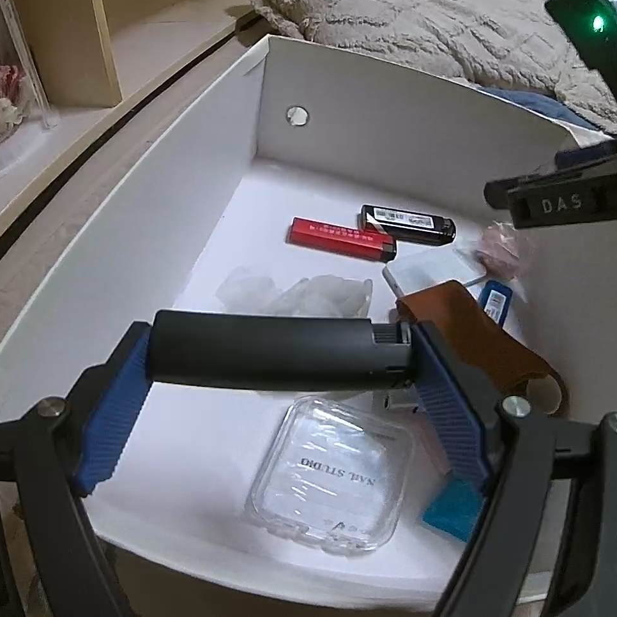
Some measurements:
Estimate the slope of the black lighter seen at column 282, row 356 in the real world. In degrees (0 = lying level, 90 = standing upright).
4°
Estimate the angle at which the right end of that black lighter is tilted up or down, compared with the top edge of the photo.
down by 2°
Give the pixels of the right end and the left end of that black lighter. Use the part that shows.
column 417, row 356 and column 148, row 345
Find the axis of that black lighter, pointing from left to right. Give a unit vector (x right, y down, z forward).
x=1.00, y=0.03, z=0.05
